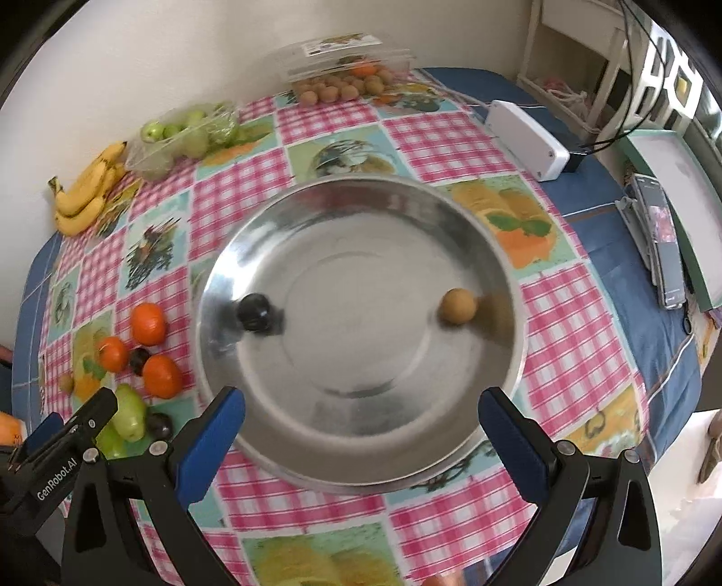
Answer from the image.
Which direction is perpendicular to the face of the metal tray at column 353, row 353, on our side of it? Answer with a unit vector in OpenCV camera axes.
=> (-0.08, -0.40, -0.91)
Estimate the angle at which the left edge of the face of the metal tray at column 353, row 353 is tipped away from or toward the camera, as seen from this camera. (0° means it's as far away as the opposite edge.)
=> 6 degrees away
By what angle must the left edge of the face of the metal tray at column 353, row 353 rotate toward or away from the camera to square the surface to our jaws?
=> turn it 5 degrees toward the camera
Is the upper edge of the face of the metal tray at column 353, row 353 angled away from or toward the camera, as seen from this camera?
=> away
